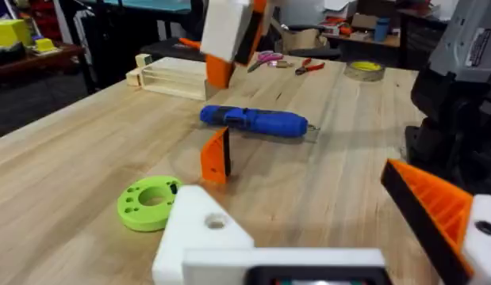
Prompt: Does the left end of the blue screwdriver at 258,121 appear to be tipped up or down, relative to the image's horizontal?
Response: up

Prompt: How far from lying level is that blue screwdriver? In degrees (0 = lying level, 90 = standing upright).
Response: 1 degree

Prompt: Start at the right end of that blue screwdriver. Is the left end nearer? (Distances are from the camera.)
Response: no

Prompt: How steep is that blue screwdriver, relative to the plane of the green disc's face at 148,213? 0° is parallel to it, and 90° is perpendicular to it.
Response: 2 degrees

